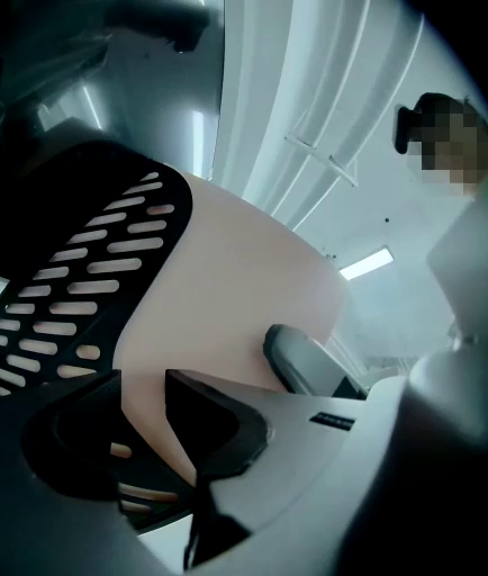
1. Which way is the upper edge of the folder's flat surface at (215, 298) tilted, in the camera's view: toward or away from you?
Away
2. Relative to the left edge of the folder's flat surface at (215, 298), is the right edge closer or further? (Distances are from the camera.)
Further
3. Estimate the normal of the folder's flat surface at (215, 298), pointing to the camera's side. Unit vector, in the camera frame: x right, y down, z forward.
x=0.39, y=-0.30, z=-0.87
